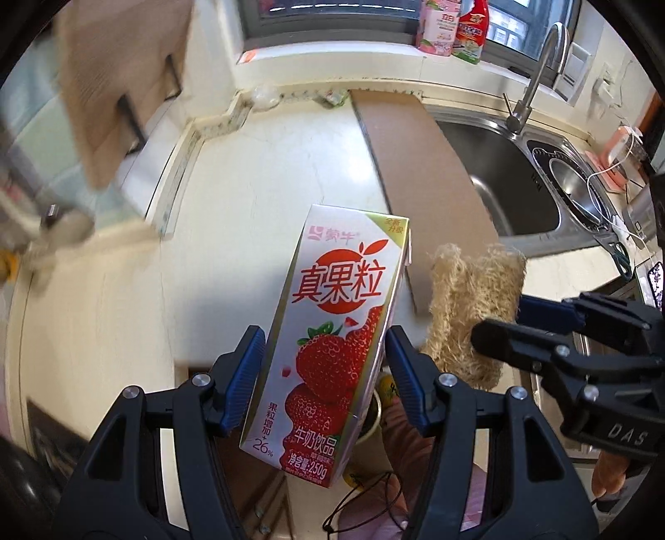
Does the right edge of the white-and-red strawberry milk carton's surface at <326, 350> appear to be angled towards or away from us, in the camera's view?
towards us
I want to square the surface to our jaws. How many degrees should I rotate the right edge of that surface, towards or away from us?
turn it 13 degrees away from us
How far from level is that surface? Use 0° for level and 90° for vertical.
12 degrees
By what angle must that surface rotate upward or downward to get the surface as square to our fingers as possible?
turn it 36 degrees downward
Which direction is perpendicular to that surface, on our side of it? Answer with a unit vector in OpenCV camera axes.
x=-0.19, y=-0.32, z=-0.93
